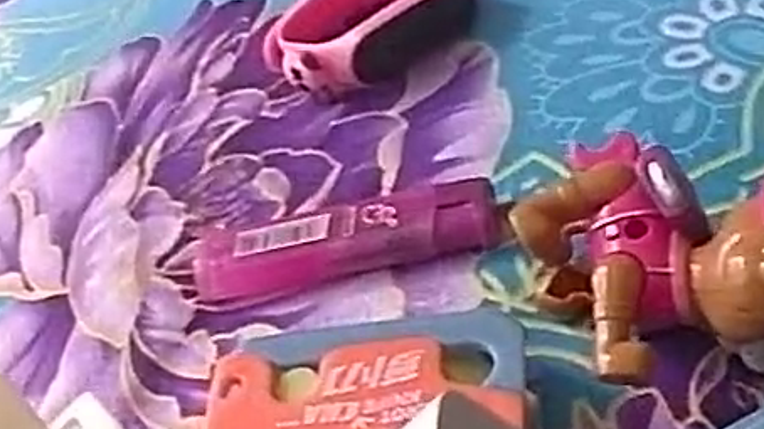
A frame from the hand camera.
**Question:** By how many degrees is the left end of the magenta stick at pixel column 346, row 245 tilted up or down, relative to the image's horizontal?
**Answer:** 14 deg down.

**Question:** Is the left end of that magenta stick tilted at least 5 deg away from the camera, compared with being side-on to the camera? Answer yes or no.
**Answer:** Yes.

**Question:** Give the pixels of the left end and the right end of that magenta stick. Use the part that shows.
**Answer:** column 192, row 285 and column 502, row 207

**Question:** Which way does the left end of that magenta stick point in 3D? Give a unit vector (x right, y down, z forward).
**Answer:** [-0.94, 0.22, 0.26]

